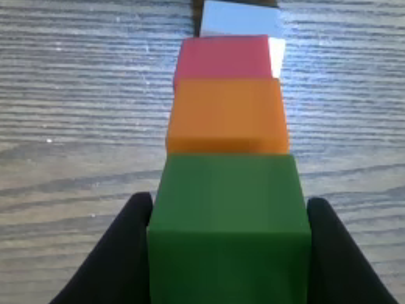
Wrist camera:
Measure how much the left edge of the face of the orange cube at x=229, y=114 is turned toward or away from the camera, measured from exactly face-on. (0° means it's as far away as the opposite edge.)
5 degrees away
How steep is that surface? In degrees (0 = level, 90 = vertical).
85 degrees
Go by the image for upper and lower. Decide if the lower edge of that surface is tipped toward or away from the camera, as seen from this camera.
toward
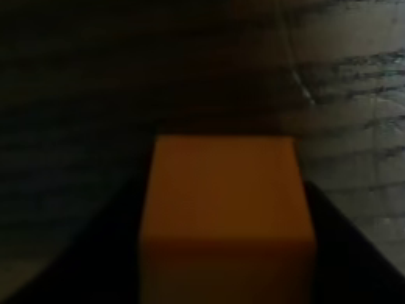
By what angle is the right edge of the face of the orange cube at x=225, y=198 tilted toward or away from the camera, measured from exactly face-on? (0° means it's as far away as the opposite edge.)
3 degrees away
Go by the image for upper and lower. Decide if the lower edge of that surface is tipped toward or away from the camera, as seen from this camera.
toward
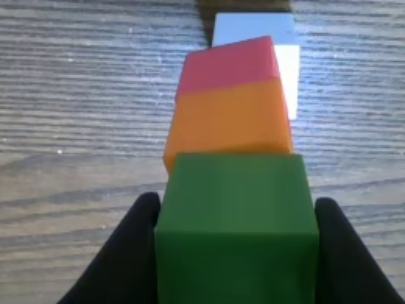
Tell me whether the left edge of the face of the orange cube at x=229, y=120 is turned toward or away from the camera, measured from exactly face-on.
away
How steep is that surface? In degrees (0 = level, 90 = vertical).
88 degrees
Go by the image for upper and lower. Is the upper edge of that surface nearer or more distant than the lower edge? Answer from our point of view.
more distant
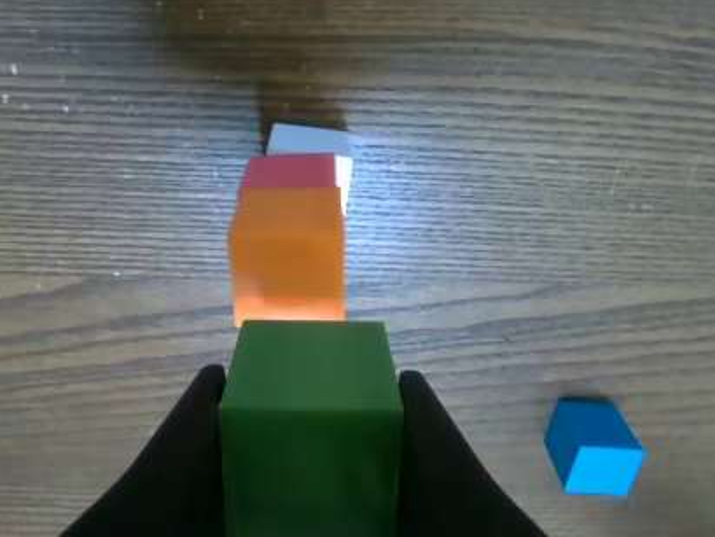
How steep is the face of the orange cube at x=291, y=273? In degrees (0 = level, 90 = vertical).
6 degrees
